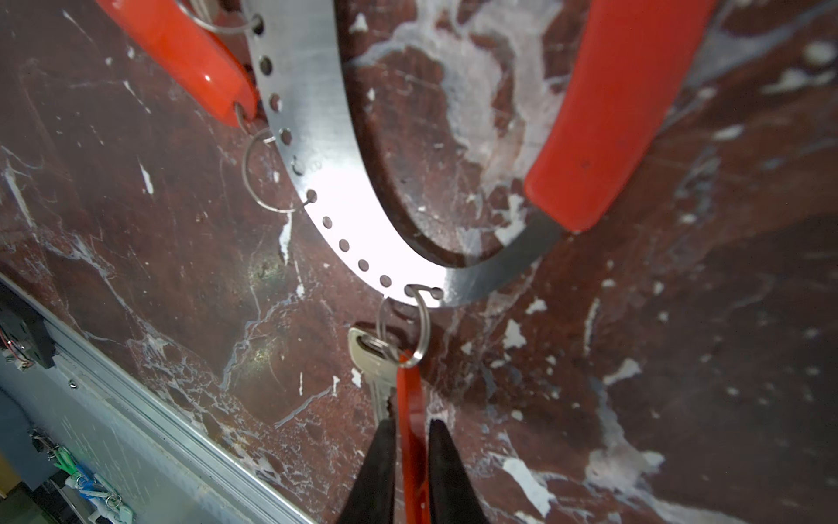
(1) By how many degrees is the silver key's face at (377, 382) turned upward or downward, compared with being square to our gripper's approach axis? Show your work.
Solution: Normal (right, down, forward): x=-0.46, y=0.41, z=-0.79
Fingers: x=-0.04, y=-0.44, z=0.90
Result: downward by 2°
